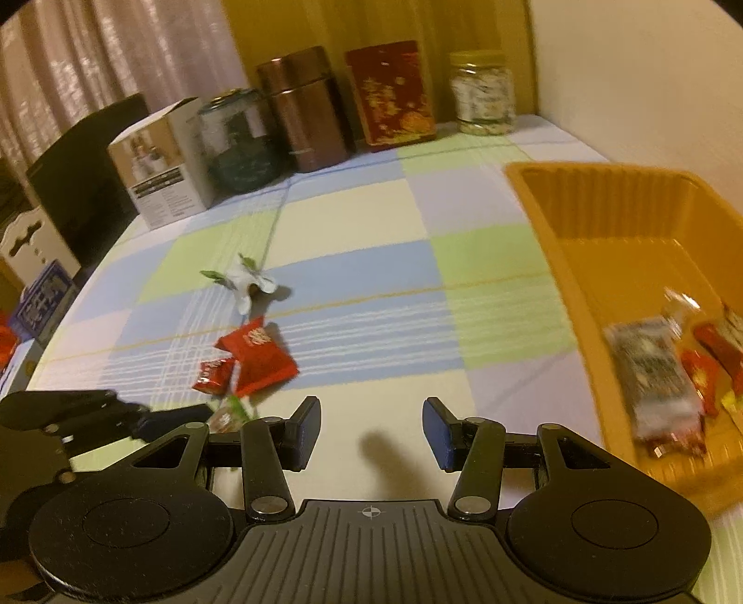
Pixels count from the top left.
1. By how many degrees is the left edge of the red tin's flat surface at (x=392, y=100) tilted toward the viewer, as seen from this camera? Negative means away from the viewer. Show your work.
Normal (right, down, forward): x=0.08, y=0.67, z=-0.74
Result: 7
